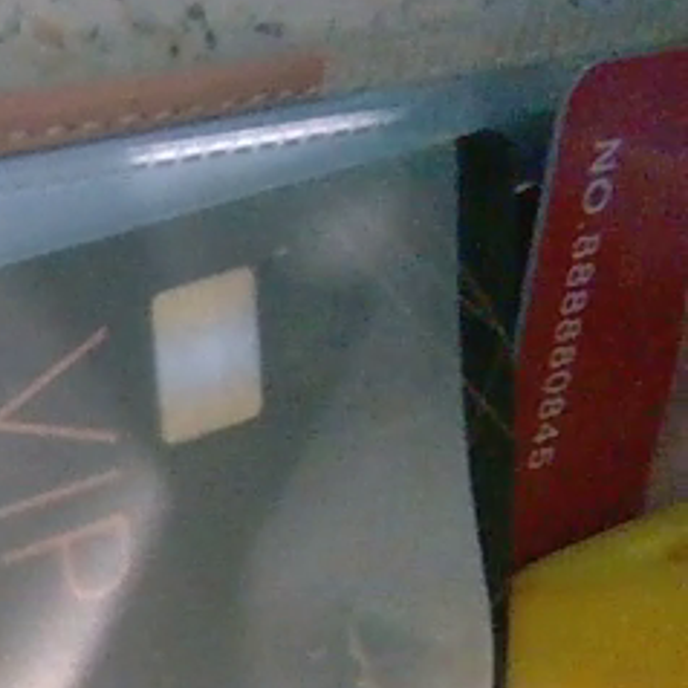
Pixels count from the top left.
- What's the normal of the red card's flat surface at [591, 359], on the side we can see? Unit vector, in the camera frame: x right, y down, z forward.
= [0.67, 0.21, -0.71]
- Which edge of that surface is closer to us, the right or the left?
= the left edge
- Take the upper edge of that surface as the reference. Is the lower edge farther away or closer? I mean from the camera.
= farther away
